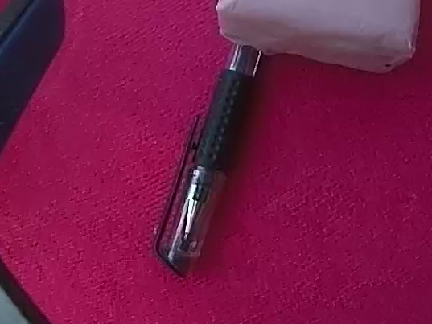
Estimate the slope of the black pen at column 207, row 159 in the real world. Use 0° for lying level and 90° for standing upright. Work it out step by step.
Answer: Ends: upper column 245, row 45; lower column 167, row 270
Axis, lower to upper (right, down, forward): (0.31, -0.95, -0.09)
Up: (-0.25, -0.04, -0.97)
Result: 3°
